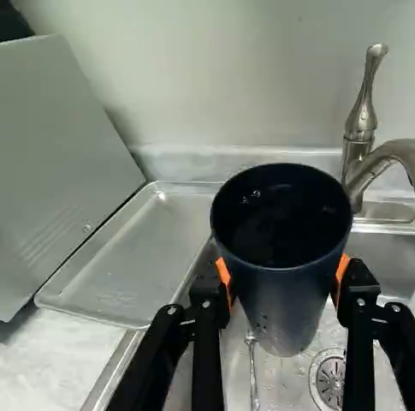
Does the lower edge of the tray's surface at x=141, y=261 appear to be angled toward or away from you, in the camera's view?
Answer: toward
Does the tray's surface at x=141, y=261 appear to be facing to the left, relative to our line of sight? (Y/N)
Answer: Y
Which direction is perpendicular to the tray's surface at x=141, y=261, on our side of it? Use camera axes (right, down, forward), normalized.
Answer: [-0.29, -0.77, -0.57]
